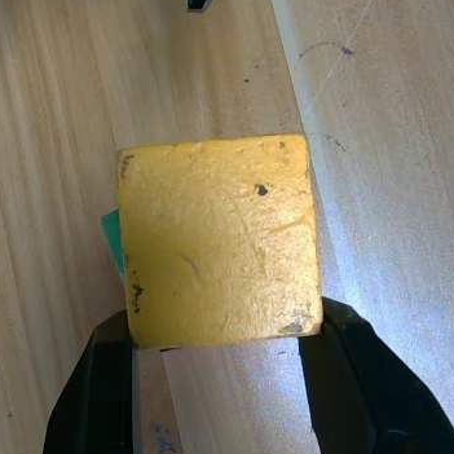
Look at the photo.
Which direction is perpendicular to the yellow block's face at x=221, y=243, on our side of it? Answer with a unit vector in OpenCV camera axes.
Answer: [0.09, -0.12, -0.99]
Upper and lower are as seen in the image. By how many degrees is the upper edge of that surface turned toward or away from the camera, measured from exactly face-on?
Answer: Away from the camera by 5 degrees.
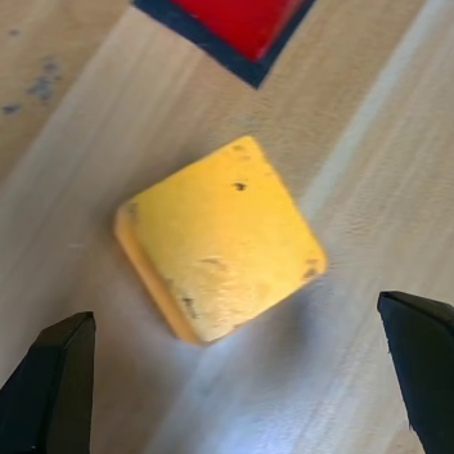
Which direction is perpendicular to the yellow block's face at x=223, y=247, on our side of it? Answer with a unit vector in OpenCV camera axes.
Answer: [0.22, -0.18, -0.96]
